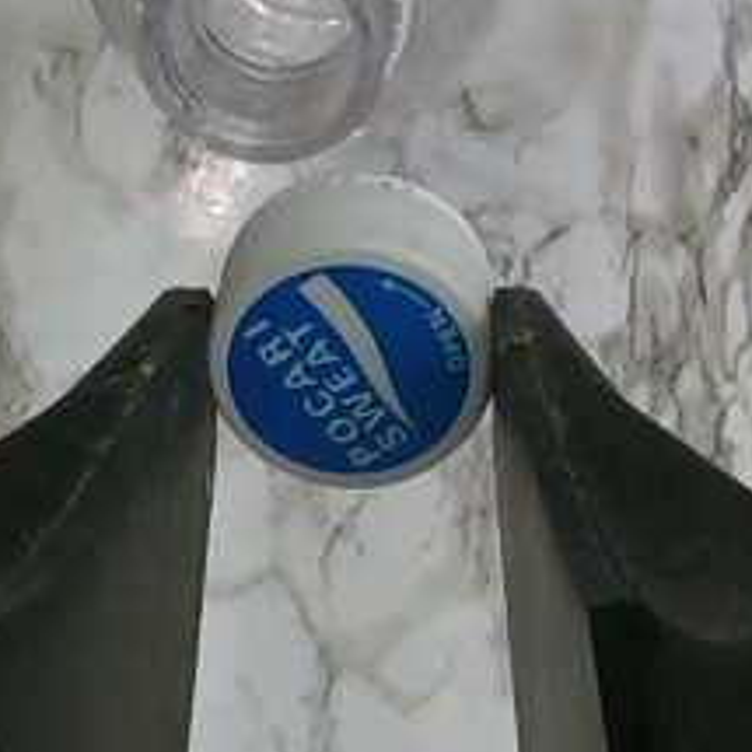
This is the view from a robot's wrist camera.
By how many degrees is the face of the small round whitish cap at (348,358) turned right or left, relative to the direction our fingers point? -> 0 degrees
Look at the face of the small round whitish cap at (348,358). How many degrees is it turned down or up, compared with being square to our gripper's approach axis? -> 27 degrees up
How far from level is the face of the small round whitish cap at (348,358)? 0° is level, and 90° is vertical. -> 34 degrees
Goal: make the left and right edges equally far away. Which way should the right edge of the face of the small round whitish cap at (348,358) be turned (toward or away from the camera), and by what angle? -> turn it 2 degrees away from the camera
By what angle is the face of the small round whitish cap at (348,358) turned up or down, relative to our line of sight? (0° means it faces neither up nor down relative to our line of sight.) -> 32 degrees down
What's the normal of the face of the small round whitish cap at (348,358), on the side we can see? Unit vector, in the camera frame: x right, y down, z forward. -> [-0.02, 0.54, -0.84]
